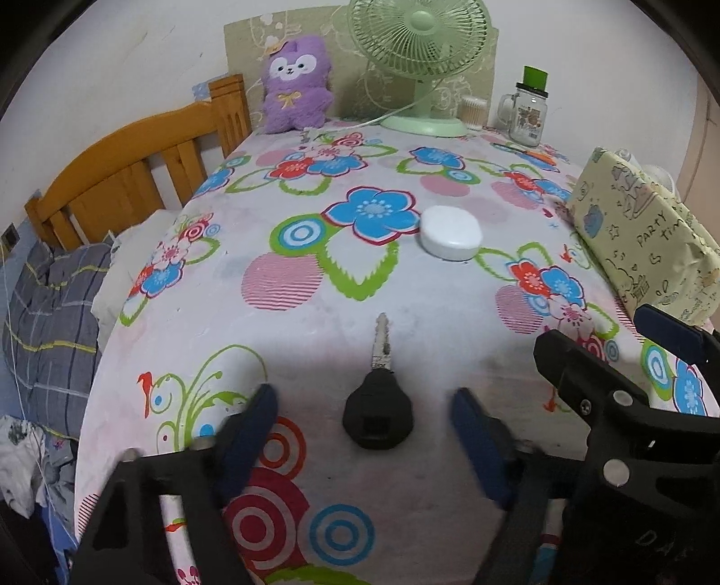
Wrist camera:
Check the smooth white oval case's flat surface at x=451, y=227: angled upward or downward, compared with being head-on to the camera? Up.
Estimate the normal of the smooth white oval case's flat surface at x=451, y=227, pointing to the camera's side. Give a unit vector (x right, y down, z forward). (-0.02, -0.66, -0.75)
